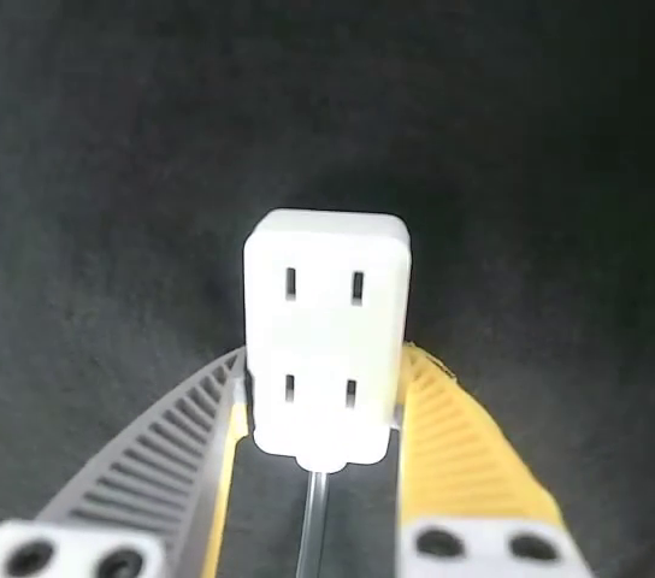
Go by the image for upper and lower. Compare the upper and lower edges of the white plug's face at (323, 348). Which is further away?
Lower
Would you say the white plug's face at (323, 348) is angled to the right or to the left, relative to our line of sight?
Left
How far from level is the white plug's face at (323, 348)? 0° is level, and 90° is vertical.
2 deg
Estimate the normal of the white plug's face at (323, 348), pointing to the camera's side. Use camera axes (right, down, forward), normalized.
[-0.13, 0.39, -0.91]
